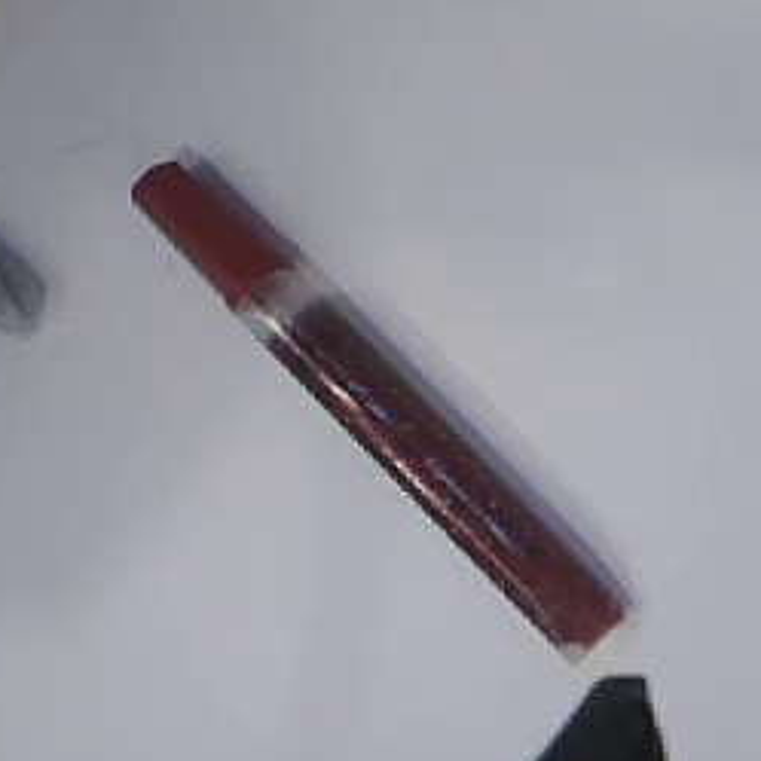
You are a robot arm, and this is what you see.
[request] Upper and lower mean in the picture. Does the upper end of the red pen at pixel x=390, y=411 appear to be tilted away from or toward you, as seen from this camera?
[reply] away
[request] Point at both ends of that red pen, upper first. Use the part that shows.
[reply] x=153, y=167 and x=606, y=634
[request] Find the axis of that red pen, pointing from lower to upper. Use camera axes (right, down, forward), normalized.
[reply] [-0.64, -0.70, 0.32]
